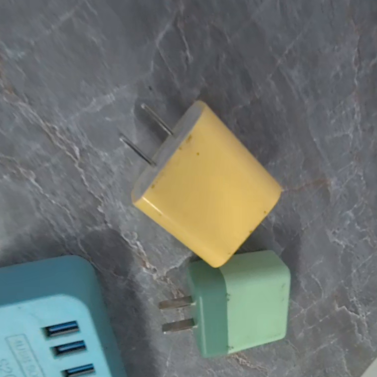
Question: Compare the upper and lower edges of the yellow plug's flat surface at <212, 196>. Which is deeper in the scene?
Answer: lower

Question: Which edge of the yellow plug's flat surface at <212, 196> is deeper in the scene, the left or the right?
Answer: right

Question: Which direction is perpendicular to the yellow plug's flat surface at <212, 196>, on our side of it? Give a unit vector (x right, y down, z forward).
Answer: [0.16, 0.23, -0.96]

